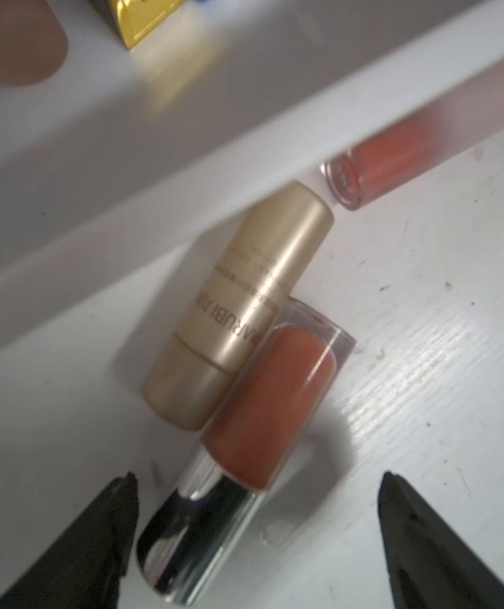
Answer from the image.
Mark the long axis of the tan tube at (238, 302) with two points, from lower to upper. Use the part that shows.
(165, 419) and (308, 189)
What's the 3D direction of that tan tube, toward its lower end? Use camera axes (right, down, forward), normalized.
x=-0.55, y=0.83, z=0.00
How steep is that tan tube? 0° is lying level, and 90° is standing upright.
0 degrees
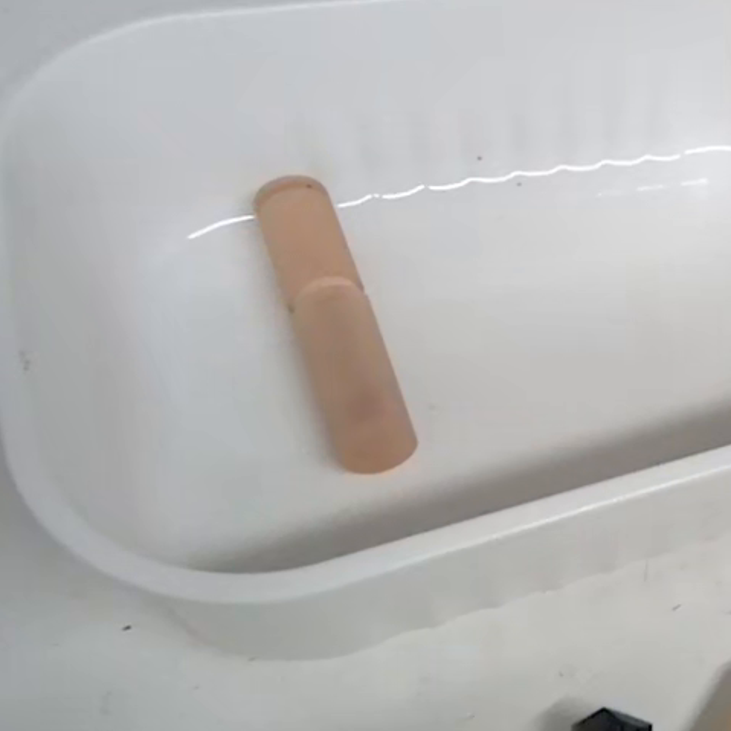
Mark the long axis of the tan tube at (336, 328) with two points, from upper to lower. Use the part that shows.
(283, 176) and (385, 470)
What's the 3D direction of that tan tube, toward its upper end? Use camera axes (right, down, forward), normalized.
x=-0.27, y=-0.81, z=0.53
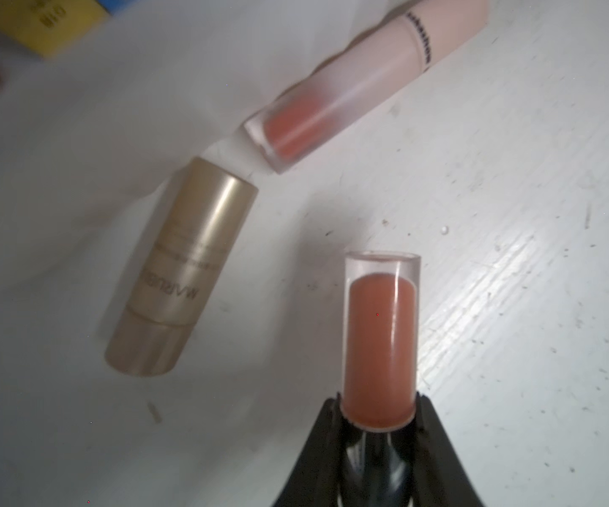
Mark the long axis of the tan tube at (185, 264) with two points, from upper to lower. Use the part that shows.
(230, 173) and (131, 374)
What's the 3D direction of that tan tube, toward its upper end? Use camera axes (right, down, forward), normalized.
x=0.43, y=-0.90, z=-0.07
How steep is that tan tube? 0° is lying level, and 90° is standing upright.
2 degrees
